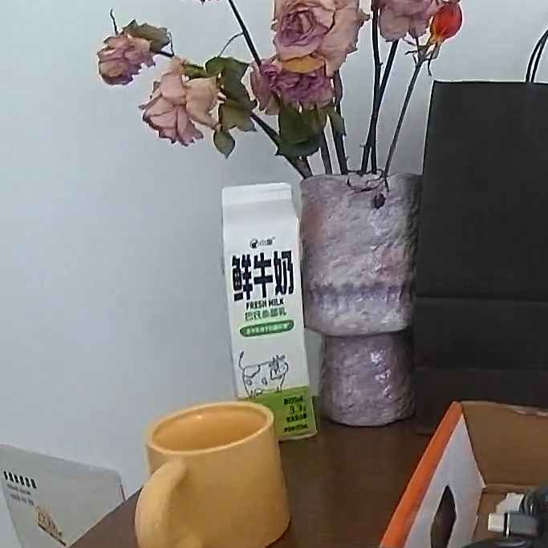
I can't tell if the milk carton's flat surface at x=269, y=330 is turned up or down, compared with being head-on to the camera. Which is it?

down

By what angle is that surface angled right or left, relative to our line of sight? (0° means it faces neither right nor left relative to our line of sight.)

right by 7 degrees

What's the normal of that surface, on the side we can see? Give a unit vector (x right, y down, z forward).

x=0.12, y=0.08, z=-0.99

